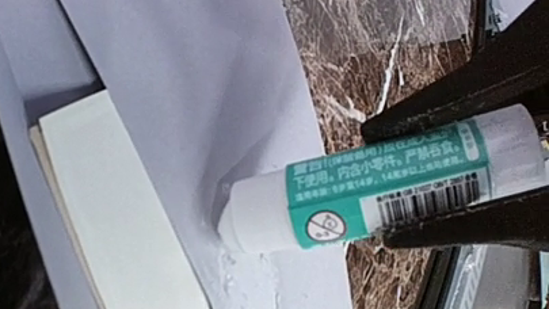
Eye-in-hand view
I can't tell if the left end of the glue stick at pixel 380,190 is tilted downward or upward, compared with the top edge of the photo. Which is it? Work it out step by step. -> Ends: left 218,229; right 541,145
Result: down
